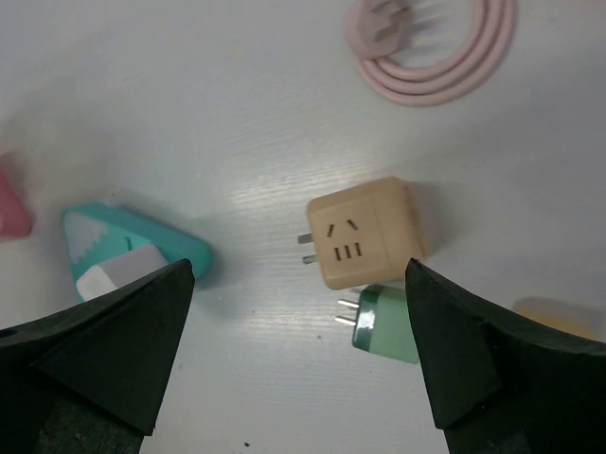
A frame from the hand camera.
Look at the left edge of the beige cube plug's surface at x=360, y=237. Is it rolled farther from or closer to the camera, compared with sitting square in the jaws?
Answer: farther
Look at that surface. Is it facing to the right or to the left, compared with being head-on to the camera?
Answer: left
